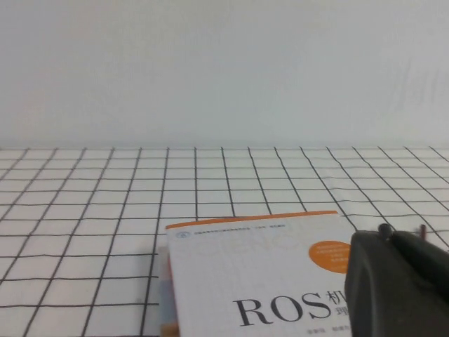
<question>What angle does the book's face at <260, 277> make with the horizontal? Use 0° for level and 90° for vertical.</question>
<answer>1 degree.</answer>
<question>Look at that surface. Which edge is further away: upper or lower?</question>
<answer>Upper.</answer>
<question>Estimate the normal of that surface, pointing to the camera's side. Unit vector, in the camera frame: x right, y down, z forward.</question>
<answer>[0.01, -0.92, -0.39]</answer>
